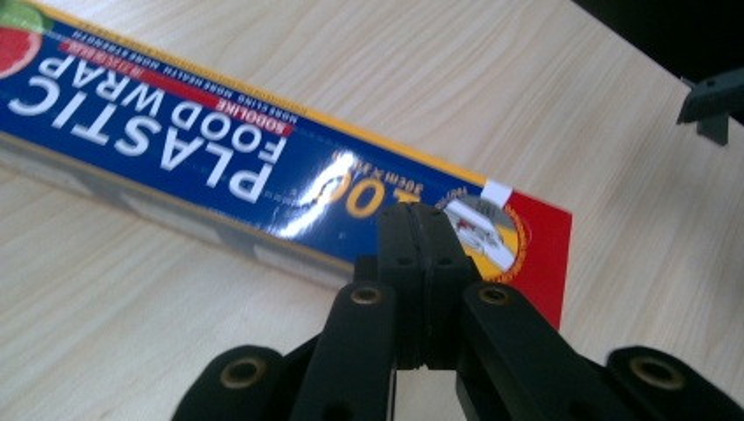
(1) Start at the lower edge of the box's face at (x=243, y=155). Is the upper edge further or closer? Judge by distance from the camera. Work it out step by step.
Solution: Normal (right, down, forward): [0.16, -0.33, -0.93]
Result: further
